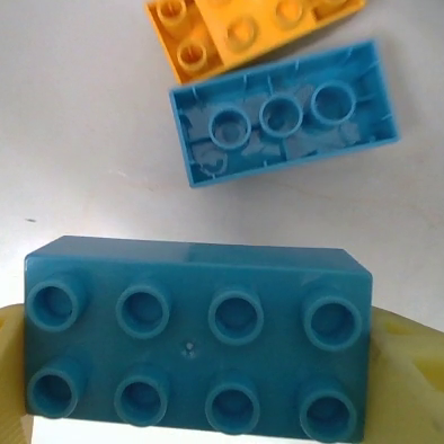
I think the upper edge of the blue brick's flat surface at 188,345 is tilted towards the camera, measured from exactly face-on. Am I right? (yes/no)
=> Yes
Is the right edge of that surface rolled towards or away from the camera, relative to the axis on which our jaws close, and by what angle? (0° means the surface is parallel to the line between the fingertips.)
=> Towards by 4°
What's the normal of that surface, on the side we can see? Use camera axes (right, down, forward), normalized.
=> x=-0.01, y=0.10, z=-0.99
